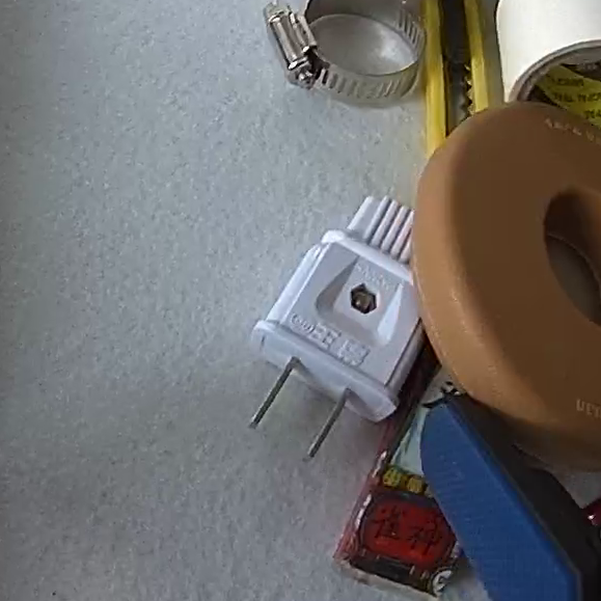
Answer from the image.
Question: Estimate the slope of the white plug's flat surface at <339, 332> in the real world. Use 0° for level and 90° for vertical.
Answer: 4°

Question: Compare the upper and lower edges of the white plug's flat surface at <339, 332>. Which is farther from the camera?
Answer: upper

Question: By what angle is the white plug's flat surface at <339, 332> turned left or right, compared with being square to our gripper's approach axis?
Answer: 5° left

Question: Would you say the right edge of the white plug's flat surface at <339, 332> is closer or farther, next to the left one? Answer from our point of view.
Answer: farther

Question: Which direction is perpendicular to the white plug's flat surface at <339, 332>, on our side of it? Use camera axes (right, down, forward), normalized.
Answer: x=0.16, y=-0.35, z=-0.92

